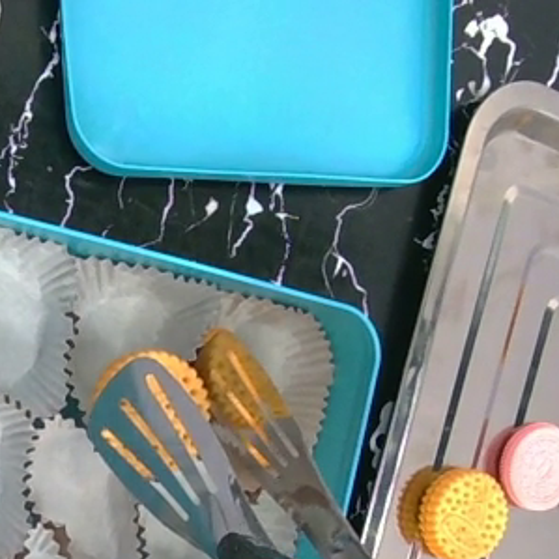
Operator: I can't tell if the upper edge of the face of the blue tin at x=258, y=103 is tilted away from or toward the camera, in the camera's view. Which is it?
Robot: Away.
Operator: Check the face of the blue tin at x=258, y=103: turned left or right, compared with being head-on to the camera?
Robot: Right.
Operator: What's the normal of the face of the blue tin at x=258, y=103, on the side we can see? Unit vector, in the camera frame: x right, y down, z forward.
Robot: (0.56, -0.11, -0.82)
